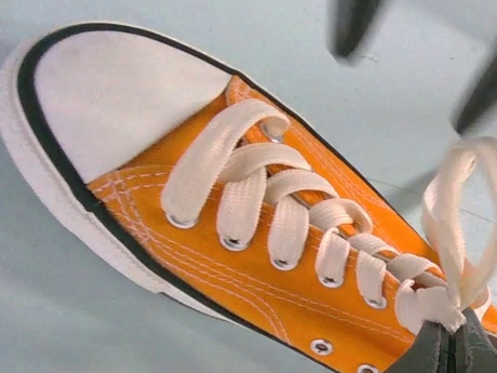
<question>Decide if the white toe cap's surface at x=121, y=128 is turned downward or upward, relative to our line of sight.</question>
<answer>Up</answer>
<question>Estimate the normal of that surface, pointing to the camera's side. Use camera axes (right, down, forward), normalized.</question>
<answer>x=0.08, y=-0.38, z=-0.92</answer>
